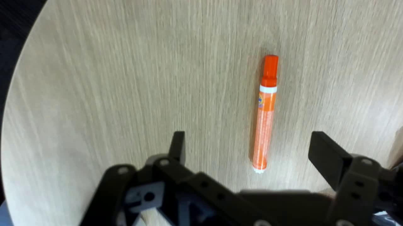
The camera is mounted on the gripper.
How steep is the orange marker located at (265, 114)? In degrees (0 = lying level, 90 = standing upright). 3 degrees
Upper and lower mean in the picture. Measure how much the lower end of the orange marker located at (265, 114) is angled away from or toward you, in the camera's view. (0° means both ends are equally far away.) away from me by 25 degrees
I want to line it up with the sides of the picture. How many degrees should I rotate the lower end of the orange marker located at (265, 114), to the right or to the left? turn it to the right by 6 degrees
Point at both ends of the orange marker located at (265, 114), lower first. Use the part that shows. (259, 173) and (271, 55)
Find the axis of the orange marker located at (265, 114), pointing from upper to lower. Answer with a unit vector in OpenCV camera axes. x=0.02, y=0.92, z=0.40
